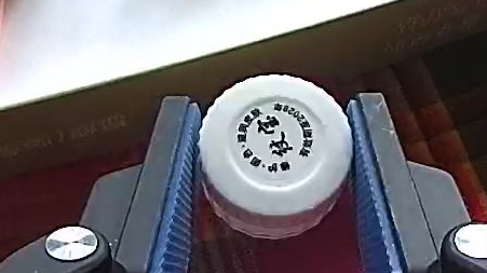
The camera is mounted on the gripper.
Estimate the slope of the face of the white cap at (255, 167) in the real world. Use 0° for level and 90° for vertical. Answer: 8 degrees
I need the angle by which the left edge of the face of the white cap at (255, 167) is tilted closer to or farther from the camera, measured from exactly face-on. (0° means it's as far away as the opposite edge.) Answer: Closer by 2 degrees
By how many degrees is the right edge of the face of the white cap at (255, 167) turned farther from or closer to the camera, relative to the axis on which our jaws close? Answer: Farther by 3 degrees
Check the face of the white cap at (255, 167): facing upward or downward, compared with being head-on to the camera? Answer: Up
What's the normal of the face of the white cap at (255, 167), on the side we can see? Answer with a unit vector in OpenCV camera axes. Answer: x=0.02, y=-0.29, z=-0.96
